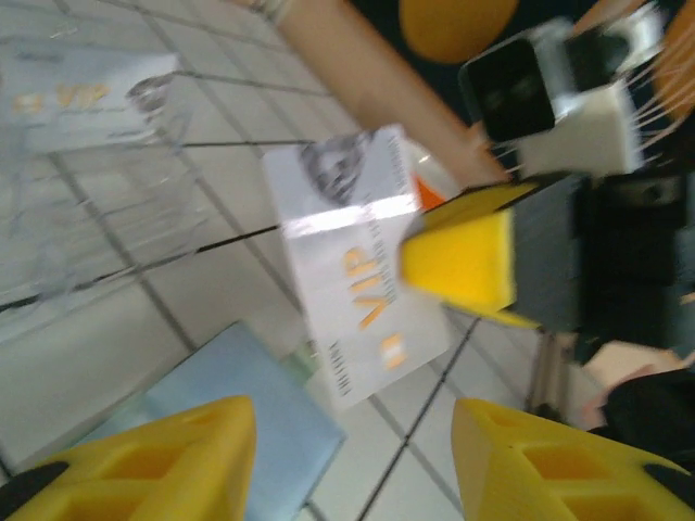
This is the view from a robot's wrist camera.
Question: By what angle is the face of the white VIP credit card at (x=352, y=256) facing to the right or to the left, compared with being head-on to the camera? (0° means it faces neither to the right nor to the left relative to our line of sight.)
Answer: 31° to the right

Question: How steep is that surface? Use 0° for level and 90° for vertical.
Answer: 43°

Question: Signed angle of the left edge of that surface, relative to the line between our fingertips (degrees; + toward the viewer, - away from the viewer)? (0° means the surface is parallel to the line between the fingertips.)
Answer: 30

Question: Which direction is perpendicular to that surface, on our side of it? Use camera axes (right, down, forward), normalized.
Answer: x=0.50, y=0.03, z=-0.86

